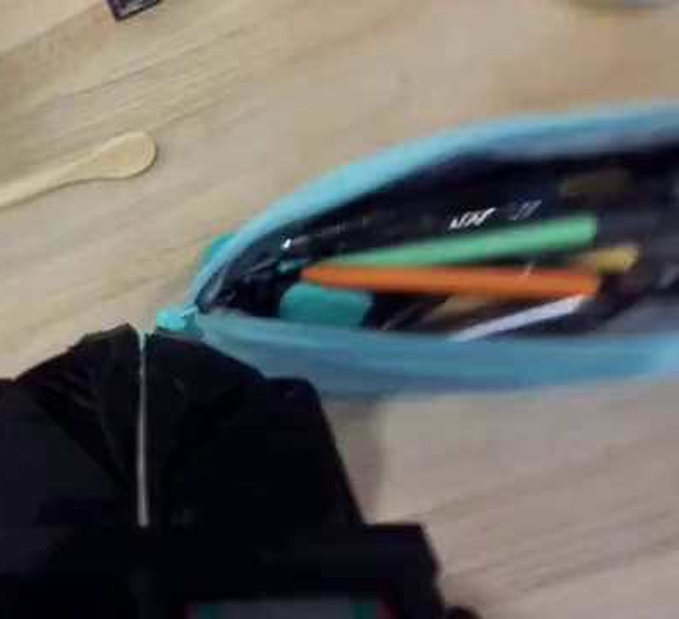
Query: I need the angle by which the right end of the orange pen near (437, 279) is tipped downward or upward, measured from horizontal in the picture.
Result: 2° down
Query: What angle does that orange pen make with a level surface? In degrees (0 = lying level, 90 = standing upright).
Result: 7°
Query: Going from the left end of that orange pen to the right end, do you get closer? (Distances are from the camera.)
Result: No
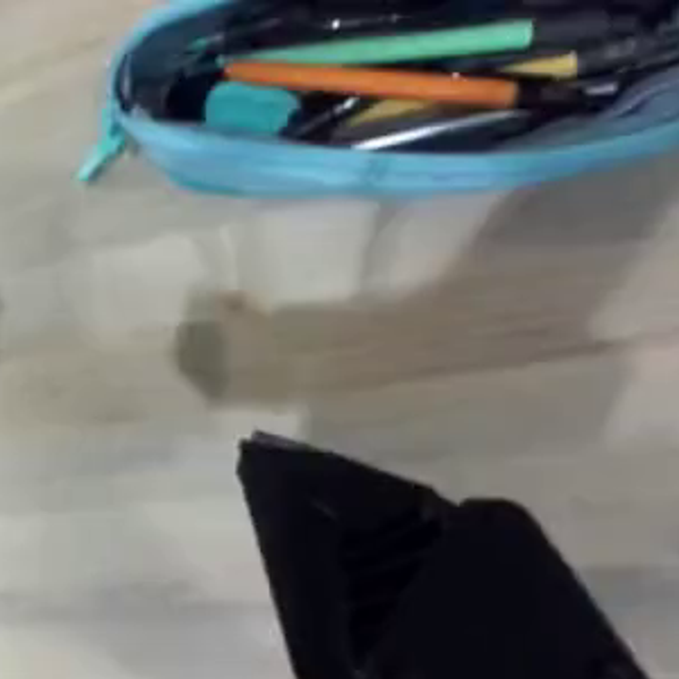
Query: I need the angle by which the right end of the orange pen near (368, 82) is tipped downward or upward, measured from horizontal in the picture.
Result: 5° down
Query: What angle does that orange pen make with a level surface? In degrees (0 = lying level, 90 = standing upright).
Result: 4°
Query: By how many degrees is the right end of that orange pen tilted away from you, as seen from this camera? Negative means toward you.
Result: -3
